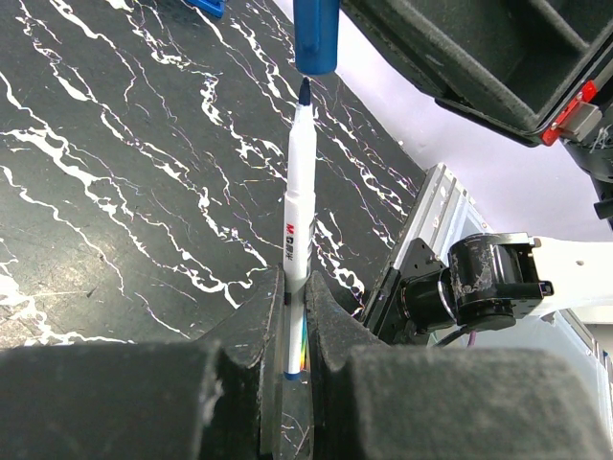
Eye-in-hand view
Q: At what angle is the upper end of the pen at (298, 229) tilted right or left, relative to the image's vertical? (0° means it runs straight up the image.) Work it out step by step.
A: Ends: upper (307, 78); lower (289, 379)
Result: 3° right
